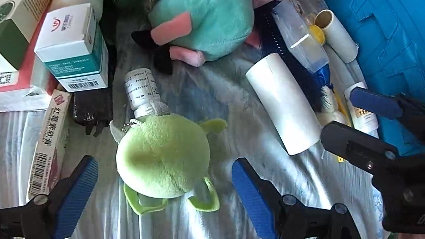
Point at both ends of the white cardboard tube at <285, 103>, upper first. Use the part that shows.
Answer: <259, 60> and <308, 148>
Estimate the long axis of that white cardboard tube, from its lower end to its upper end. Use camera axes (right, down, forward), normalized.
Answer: x=-0.49, y=-0.87, z=0.09
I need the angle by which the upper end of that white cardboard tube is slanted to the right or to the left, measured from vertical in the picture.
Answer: left by 29 deg
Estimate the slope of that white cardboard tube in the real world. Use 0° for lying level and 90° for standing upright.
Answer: 1 deg
